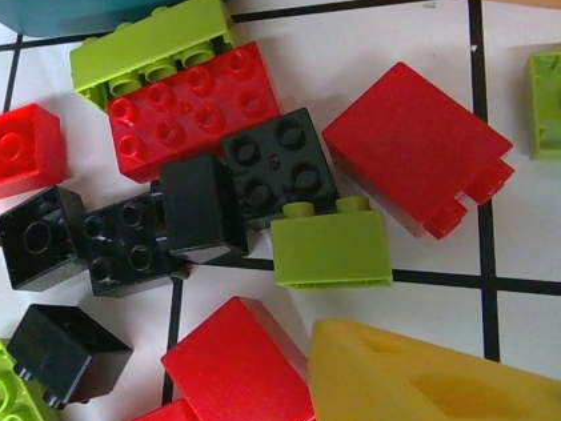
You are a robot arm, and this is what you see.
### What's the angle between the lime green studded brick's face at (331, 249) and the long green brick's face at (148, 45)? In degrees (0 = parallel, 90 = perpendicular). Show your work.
Normal (right, down, forward): [-0.18, -0.17, -0.97]
Other normal: [-0.18, -0.16, -0.97]
Result: 1 degree

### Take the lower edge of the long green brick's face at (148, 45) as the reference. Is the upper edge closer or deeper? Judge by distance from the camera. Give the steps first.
Normal (right, down, forward): [-0.18, -0.16, -0.97]
Result: deeper

